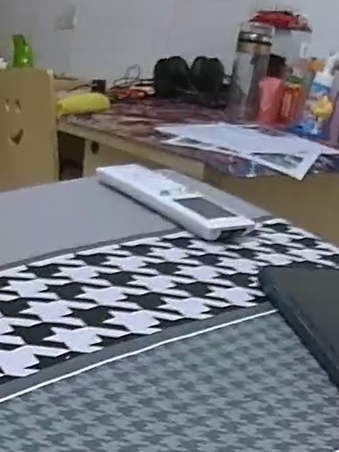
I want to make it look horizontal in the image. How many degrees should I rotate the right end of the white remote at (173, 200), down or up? turn it 26 degrees up
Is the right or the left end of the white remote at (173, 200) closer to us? the right end
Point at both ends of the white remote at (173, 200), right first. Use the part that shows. (244, 237) and (99, 166)
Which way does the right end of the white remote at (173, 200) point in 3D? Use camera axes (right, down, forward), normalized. [0.59, 0.35, -0.73]
